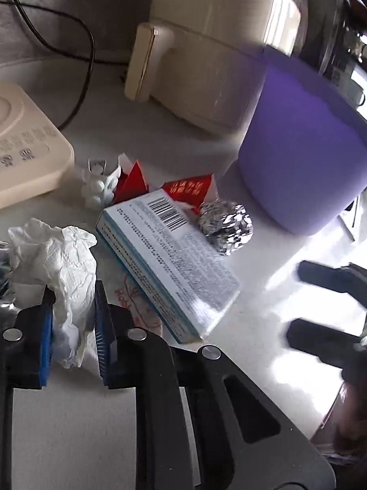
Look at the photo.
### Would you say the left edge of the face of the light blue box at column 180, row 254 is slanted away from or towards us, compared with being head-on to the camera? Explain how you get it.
Normal (right, down, forward): [0.51, -0.55, -0.66]
Result: Towards.

